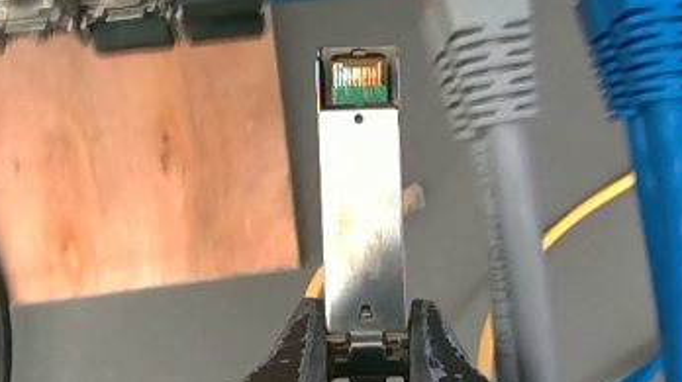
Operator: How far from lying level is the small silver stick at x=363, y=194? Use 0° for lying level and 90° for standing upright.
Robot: 15 degrees
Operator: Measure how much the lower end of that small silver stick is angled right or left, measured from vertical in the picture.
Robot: 3 degrees right
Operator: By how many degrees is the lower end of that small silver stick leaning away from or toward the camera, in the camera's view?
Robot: 6 degrees away
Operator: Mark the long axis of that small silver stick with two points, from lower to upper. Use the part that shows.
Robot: x=372, y=341 and x=354, y=46
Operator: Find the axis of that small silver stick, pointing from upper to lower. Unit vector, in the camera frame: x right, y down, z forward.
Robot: (0.06, 0.99, 0.10)
